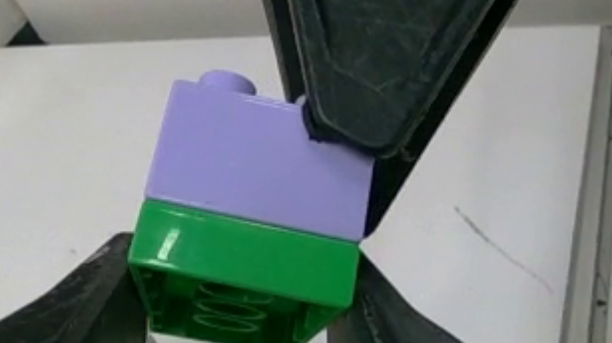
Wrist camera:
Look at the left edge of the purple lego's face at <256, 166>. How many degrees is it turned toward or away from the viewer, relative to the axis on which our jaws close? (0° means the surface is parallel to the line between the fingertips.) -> 7 deg toward the viewer
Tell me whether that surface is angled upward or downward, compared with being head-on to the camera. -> upward
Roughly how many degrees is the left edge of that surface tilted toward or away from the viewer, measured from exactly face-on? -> 6 deg toward the viewer
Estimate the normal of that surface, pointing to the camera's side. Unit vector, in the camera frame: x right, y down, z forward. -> [0.16, -0.28, -0.95]
